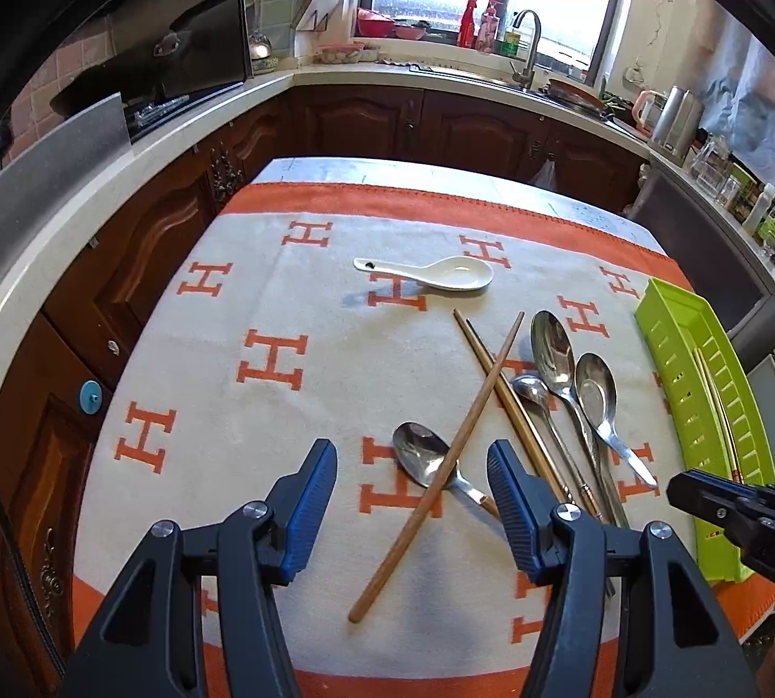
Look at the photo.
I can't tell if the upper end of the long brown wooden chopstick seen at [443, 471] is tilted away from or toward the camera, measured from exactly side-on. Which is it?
Away.
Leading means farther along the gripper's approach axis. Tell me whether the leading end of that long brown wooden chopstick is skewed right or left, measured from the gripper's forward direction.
Right.
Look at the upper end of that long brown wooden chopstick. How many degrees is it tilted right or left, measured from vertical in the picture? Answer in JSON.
{"direction": "right", "degrees": 29}
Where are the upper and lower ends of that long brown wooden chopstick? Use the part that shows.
[522, 312] and [351, 621]
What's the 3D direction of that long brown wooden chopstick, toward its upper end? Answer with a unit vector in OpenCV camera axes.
(0.52, -0.67, 0.53)
